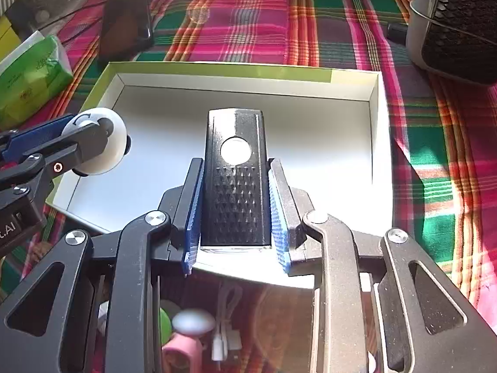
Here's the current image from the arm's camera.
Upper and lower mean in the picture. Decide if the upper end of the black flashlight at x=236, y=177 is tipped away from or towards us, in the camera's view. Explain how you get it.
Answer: Ends: upper x=235, y=108; lower x=237, y=247
Axis, lower to upper (right, down, forward): (-0.03, -0.96, 0.28)
Result: Away.
